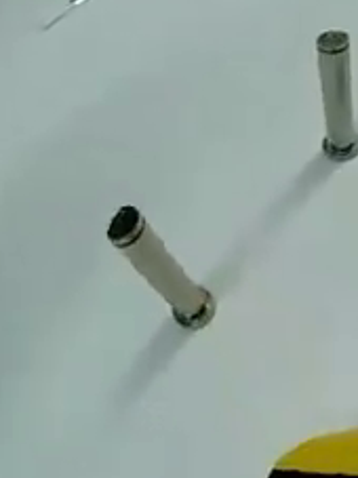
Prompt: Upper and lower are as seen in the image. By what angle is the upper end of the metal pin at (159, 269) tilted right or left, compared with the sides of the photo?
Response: Left by 40°

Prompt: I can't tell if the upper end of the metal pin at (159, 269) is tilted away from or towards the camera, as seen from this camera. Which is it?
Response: Towards

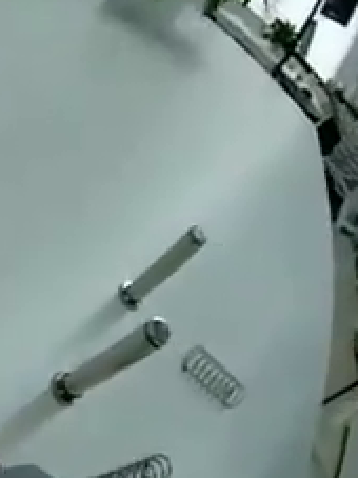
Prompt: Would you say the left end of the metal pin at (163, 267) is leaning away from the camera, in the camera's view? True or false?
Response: True

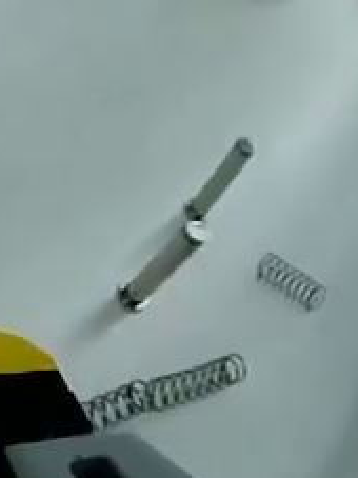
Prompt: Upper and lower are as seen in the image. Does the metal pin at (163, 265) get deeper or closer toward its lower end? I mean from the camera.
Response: Deeper

